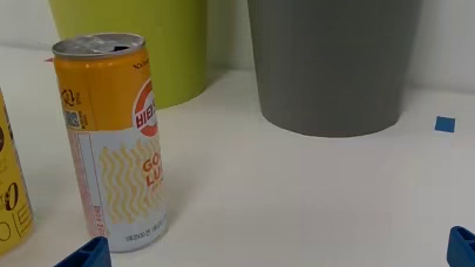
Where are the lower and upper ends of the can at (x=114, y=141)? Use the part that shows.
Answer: (x=132, y=250) and (x=98, y=33)
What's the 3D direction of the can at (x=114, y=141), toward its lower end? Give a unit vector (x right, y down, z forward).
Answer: [0.04, 0.90, 0.43]
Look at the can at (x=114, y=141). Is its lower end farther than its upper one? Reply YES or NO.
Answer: YES
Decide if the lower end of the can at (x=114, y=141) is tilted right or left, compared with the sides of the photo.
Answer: right
